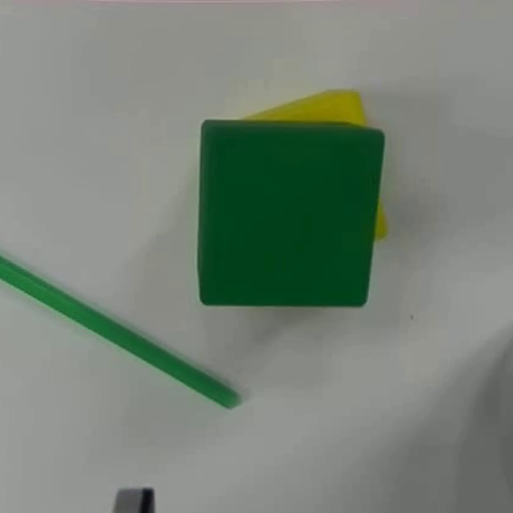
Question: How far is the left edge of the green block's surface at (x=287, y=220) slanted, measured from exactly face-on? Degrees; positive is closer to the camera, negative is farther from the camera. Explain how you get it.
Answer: Normal (right, down, forward): [-0.05, 0.20, -0.98]
Result: -1

